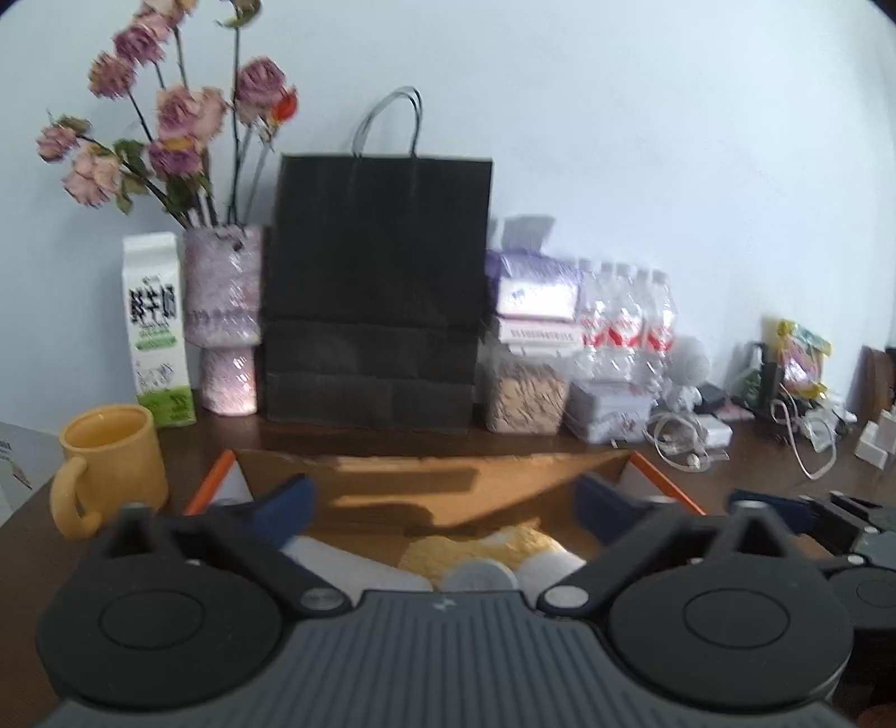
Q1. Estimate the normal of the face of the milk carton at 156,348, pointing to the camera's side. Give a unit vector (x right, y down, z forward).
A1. x=0.67, y=0.23, z=-0.70

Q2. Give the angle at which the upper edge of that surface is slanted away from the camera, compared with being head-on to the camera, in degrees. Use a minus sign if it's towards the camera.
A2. -11

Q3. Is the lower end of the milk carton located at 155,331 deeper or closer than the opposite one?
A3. Deeper.

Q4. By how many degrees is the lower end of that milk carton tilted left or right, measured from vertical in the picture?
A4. 6° right.

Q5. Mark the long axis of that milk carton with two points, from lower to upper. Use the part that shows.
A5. 170,428 and 149,233

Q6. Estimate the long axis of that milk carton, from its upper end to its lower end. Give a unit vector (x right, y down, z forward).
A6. x=-0.03, y=0.96, z=0.26

